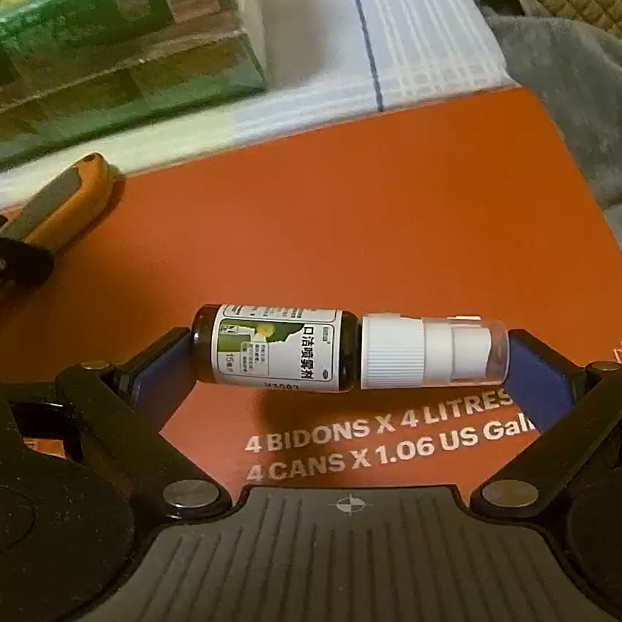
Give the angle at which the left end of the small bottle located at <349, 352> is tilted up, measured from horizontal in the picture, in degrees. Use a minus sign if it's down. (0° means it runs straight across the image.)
2
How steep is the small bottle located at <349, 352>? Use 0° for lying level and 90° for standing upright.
12 deg
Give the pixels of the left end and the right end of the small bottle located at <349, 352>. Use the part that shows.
<191, 344> and <508, 352>
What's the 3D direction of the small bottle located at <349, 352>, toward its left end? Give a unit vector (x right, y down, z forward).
x=-1.00, y=-0.04, z=0.04
